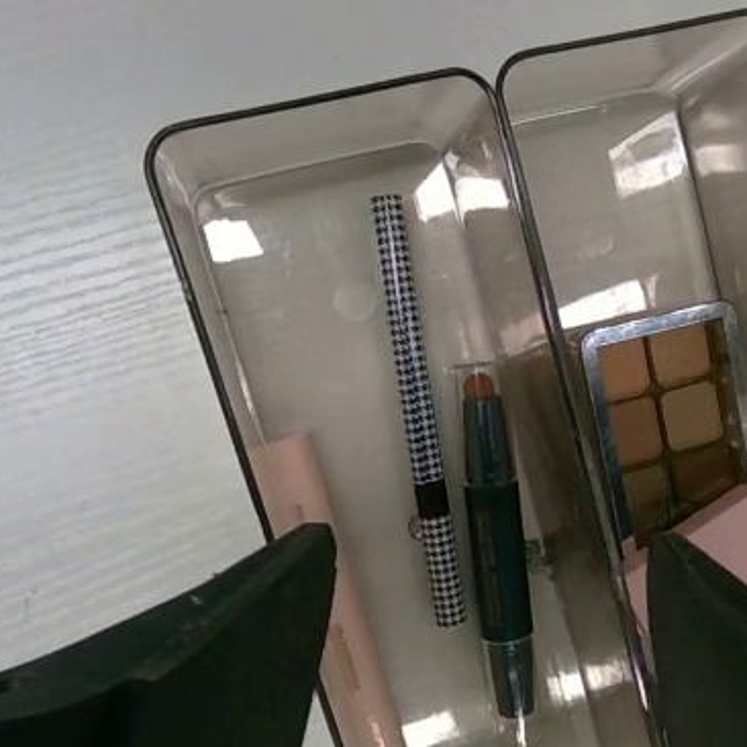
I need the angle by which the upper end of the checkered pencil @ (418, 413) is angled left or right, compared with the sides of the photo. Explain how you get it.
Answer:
Ends: upper (383, 194); lower (453, 626)
Result: left by 9°
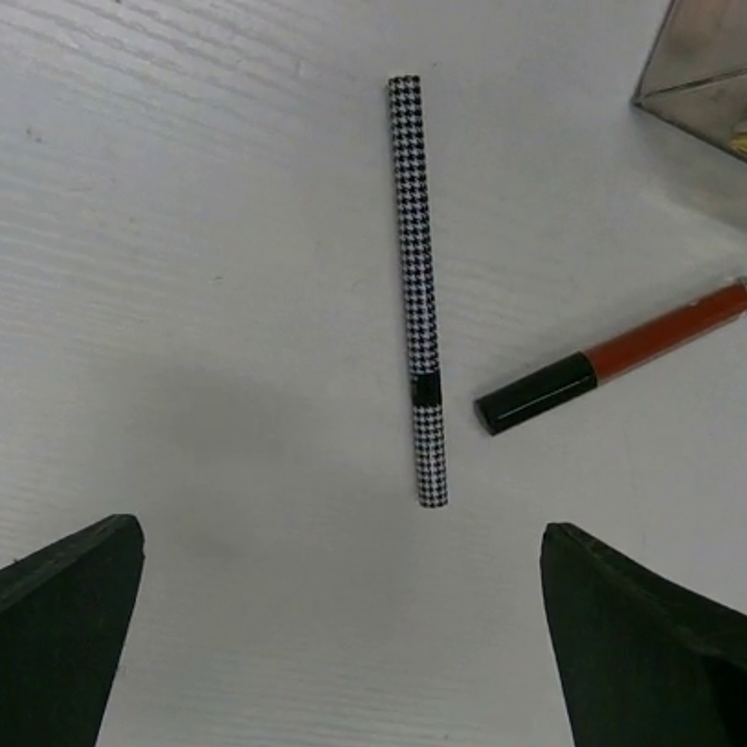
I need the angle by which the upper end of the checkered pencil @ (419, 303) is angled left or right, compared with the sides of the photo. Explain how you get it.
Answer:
Ends: upper (402, 76); lower (434, 507)
Result: left by 4°
